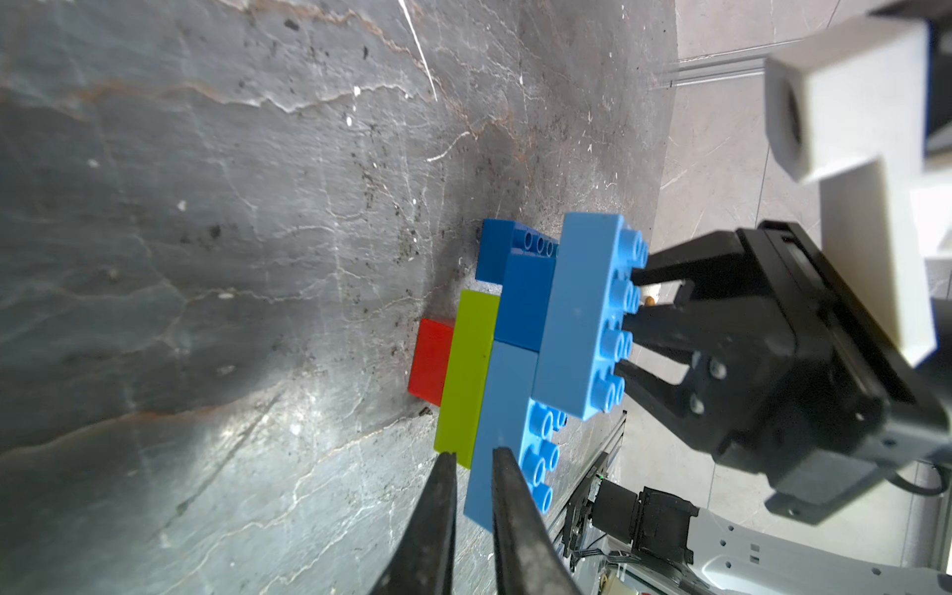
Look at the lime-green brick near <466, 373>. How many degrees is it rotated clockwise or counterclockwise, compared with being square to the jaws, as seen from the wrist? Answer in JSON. {"direction": "clockwise", "degrees": 12}
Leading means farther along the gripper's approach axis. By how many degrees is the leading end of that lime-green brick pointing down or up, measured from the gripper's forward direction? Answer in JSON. {"direction": "up", "degrees": 61}
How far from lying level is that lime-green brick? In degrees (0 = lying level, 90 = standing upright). 1 degree
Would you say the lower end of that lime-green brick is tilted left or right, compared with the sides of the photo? left
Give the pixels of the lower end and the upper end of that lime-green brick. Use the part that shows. <450, 464> and <481, 292>
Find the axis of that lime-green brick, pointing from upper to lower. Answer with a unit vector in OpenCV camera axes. [-0.18, 0.98, 0.00]
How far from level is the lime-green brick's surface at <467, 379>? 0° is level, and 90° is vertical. 87 degrees
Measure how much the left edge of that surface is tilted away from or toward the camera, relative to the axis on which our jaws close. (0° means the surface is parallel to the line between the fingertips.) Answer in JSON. {"direction": "away", "degrees": 30}
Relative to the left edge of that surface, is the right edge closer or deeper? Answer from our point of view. closer
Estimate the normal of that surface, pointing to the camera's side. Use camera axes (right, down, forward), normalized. [-0.50, -0.09, -0.86]
